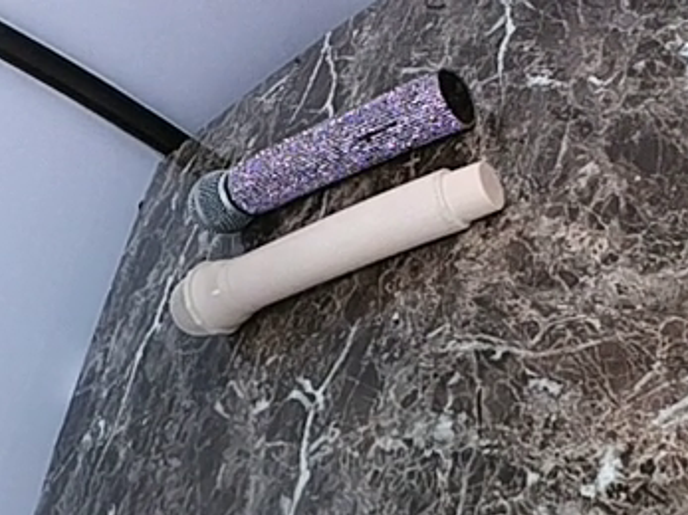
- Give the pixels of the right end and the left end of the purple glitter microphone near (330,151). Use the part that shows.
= (467,88) and (198,220)
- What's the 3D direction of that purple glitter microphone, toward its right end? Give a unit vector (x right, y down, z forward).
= [0.72, -0.25, -0.65]
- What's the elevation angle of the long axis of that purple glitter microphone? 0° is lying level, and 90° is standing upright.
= 1°
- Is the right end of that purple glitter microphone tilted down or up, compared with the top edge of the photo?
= up
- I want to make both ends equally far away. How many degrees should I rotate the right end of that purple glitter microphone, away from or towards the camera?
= turn it away from the camera by 40°
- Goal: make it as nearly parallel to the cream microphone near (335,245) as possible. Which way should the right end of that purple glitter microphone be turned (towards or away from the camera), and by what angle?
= turn it away from the camera by 6°
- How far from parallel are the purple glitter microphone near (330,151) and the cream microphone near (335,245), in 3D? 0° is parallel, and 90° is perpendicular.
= 6°
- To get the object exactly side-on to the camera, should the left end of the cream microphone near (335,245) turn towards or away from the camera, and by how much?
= turn it towards the camera by 38°
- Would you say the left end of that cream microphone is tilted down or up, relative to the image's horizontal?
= down
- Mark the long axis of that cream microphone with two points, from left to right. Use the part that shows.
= (173,317) and (499,180)
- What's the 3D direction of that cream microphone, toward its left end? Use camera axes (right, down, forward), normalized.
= [-0.76, 0.32, 0.57]
